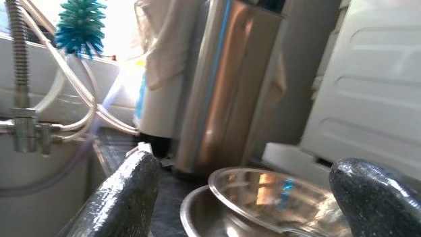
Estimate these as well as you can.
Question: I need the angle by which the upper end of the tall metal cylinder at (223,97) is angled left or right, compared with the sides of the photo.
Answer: 16° right

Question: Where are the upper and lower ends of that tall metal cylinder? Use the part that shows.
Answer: (250,3) and (200,178)

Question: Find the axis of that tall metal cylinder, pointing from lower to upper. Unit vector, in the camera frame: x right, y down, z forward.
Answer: [0.27, -0.96, -0.07]

